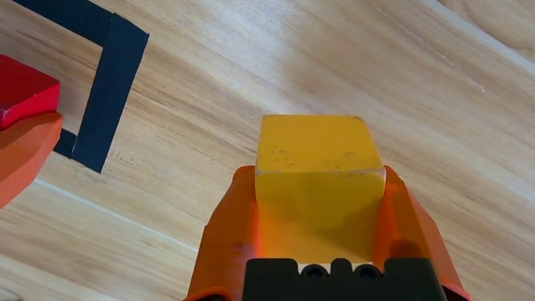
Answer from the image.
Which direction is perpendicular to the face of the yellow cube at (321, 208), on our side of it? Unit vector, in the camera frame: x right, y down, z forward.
[-0.06, 0.50, -0.86]
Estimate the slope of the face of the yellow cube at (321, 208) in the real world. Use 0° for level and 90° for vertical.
4°.
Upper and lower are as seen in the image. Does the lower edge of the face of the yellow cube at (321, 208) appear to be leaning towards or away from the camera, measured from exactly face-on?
Away.
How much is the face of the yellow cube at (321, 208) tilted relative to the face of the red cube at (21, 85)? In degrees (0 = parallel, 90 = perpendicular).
85°.
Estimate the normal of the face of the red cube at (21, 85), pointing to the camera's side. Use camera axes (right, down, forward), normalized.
[0.37, -0.74, -0.56]
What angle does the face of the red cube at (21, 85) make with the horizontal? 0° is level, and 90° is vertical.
86°.
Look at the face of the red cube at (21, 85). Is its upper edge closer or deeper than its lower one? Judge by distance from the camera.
Deeper.
